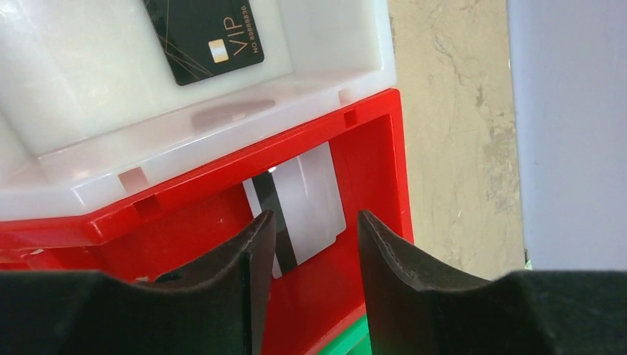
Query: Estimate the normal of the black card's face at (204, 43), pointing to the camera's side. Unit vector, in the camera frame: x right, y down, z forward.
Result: [0.56, 0.22, -0.80]
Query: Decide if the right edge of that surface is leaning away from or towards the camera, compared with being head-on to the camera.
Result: away from the camera
